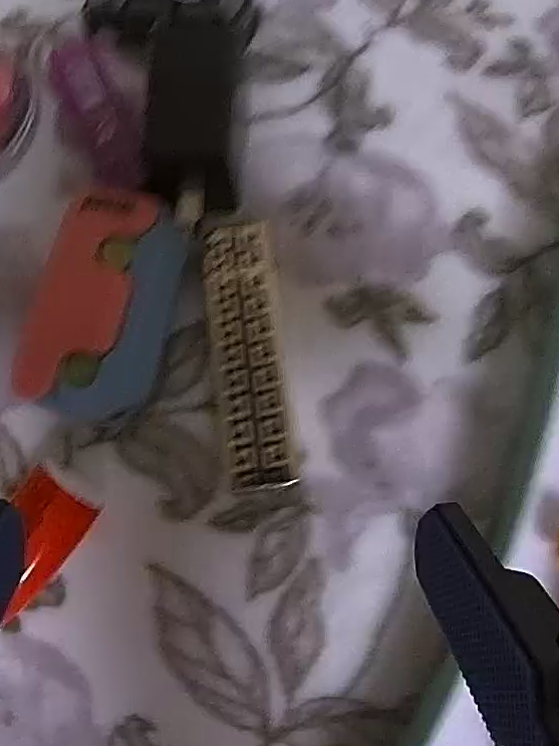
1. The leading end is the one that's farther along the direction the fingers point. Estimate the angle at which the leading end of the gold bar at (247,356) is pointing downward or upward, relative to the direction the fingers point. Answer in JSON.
{"direction": "up", "degrees": 58}
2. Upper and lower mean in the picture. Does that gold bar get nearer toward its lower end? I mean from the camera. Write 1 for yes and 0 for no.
1
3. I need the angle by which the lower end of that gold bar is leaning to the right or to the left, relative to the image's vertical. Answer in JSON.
{"direction": "right", "degrees": 5}
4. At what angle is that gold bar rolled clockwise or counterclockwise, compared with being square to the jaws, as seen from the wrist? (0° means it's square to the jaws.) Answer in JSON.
{"direction": "CCW", "degrees": 5}
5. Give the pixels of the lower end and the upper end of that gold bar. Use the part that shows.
(258,489) and (234,222)
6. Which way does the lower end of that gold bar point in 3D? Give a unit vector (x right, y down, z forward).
x=0.10, y=0.97, z=-0.23
